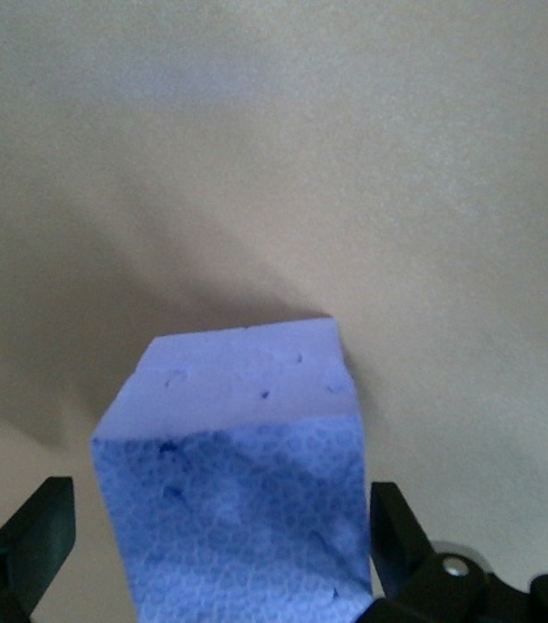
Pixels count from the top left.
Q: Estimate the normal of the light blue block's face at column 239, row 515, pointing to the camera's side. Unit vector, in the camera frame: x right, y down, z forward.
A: x=0.02, y=0.31, z=-0.95
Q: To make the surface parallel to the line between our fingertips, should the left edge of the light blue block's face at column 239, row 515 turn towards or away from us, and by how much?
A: turn it towards us by 1 deg
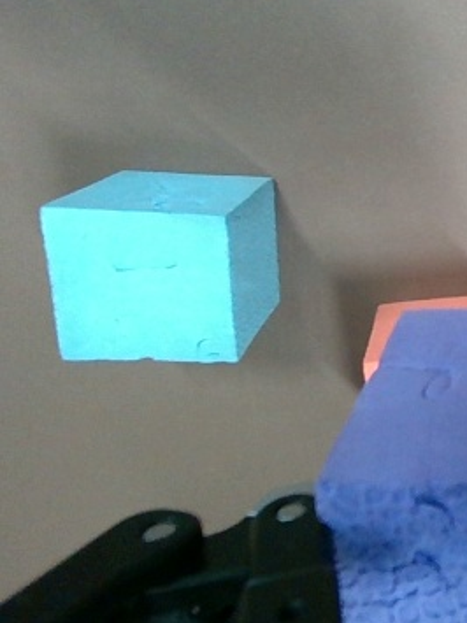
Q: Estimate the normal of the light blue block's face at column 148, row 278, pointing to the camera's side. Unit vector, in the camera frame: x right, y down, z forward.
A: x=-0.29, y=0.39, z=-0.87
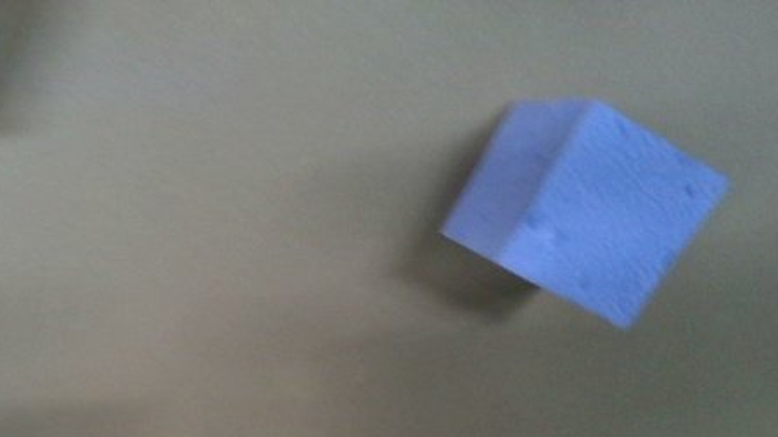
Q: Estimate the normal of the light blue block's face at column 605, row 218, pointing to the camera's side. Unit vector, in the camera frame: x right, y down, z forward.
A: x=0.27, y=0.14, z=-0.95
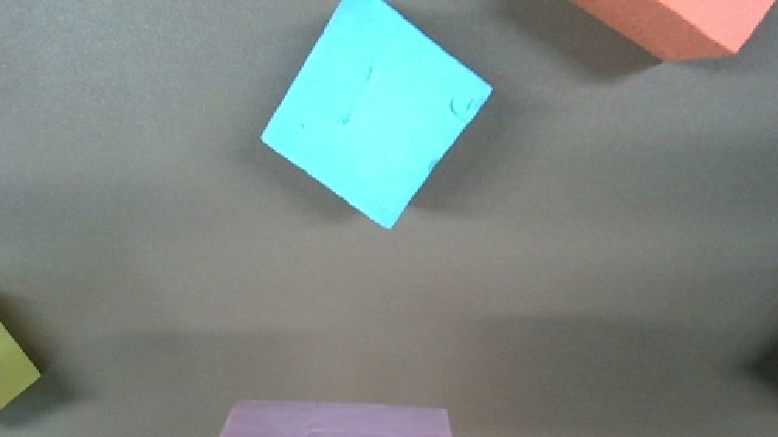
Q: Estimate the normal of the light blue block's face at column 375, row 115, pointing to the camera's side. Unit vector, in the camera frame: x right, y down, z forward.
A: x=-0.03, y=0.20, z=-0.98
